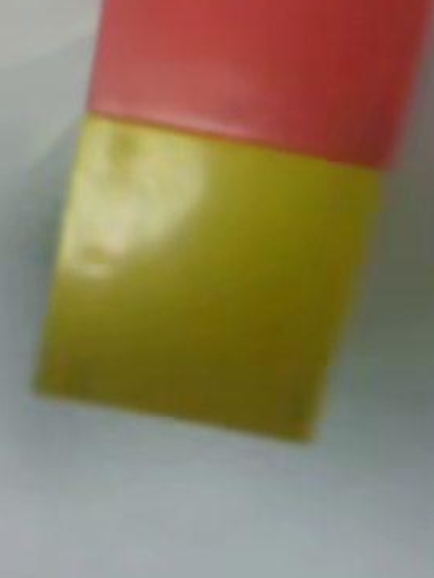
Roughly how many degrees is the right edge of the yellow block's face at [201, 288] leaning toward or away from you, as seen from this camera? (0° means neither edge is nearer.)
6 degrees toward

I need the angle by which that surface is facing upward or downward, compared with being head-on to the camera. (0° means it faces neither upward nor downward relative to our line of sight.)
11 degrees down

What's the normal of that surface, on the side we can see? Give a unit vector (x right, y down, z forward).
[-0.09, 0.18, -0.98]

